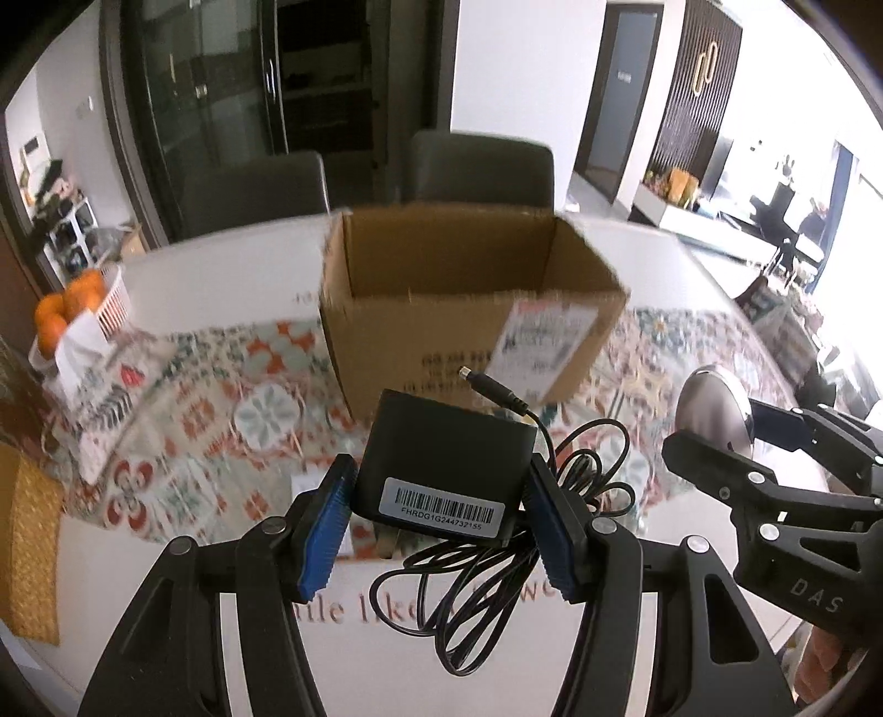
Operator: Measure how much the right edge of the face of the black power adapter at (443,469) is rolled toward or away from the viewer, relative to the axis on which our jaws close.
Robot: 3 degrees away
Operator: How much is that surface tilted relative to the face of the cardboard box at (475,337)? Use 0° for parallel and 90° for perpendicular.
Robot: 69 degrees
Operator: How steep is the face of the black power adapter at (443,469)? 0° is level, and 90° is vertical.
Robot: 20 degrees
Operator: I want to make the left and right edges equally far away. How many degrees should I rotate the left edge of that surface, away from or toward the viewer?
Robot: turn it 5 degrees away from the viewer
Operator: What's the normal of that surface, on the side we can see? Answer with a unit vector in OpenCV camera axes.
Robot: x=0.08, y=-0.31, z=-0.95
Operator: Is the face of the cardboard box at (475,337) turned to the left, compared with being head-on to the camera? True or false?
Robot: false
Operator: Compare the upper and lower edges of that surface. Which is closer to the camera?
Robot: upper
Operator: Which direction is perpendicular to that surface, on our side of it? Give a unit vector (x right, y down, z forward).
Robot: x=0.13, y=0.76, z=-0.63
